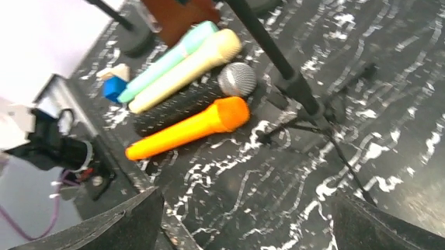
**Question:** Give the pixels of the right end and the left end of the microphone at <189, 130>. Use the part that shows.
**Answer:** <247, 105> and <127, 156>

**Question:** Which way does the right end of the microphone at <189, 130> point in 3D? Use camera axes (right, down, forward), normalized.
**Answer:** (0.80, -0.33, -0.50)

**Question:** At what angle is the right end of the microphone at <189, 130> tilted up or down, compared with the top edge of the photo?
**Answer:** up by 23°

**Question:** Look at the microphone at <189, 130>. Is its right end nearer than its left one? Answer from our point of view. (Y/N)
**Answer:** Y

